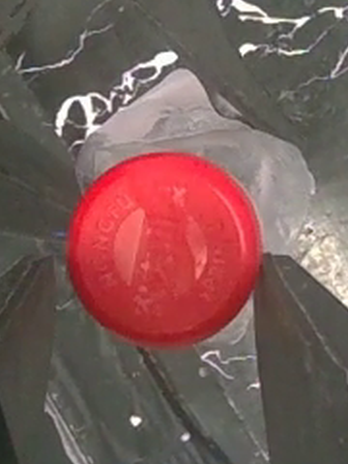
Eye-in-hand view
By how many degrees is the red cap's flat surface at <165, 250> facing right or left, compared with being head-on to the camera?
10 degrees left
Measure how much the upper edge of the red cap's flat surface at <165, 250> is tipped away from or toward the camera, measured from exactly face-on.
2 degrees toward
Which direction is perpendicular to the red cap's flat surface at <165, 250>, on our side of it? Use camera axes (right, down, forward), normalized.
x=-0.16, y=0.02, z=-0.99
